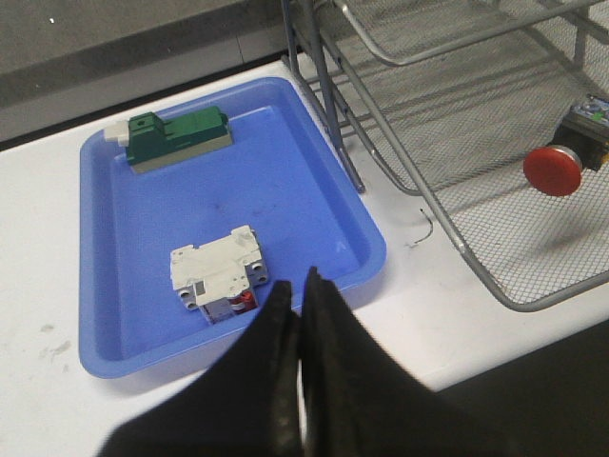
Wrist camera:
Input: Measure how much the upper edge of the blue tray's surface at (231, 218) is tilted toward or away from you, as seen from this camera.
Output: away by 42 degrees
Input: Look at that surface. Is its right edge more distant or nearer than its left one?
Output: nearer
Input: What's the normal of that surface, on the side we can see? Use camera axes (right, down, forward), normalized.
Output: x=-0.15, y=-0.62, z=-0.77
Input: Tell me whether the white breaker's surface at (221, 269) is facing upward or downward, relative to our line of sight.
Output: up
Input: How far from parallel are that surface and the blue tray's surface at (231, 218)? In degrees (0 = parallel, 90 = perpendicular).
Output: 1 degree
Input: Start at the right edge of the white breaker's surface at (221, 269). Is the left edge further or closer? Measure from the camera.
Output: further
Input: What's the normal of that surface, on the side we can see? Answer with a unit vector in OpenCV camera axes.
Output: x=-0.14, y=-0.62, z=-0.77
